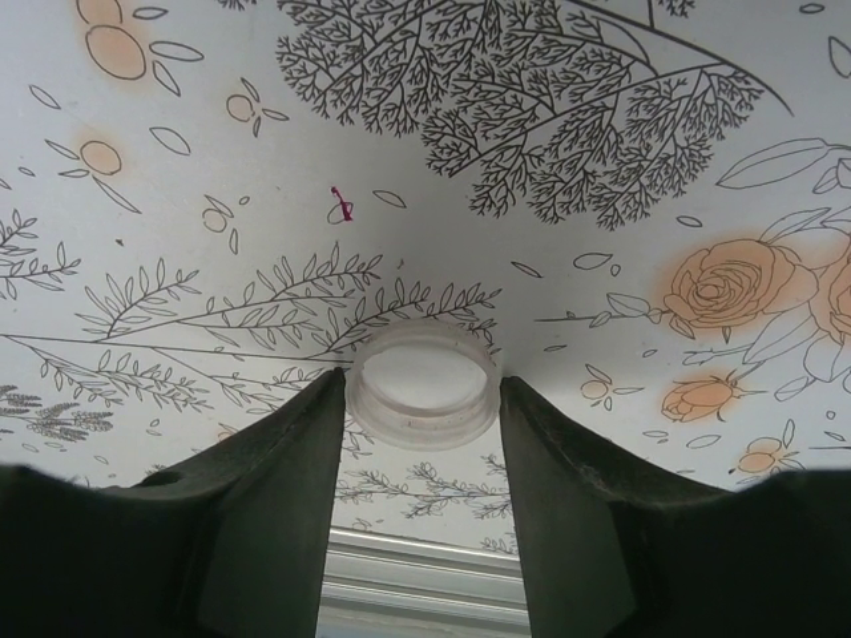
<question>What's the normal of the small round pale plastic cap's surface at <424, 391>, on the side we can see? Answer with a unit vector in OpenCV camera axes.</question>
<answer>[-0.08, 0.54, -0.84]</answer>
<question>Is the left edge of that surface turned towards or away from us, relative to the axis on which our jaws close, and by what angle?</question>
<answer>away by 4 degrees</answer>
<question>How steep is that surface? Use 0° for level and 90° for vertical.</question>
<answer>6 degrees</answer>
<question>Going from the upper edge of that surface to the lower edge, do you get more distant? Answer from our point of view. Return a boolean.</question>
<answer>true</answer>
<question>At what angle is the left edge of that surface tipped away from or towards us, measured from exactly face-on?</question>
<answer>away by 6 degrees</answer>
